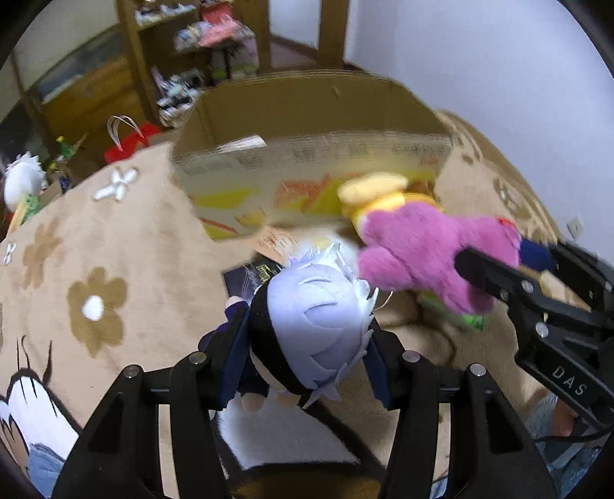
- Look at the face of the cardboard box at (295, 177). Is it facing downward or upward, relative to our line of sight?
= downward
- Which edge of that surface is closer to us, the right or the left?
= the left edge
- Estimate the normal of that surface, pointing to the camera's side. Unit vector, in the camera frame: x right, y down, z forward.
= x=0.18, y=0.87, z=-0.46
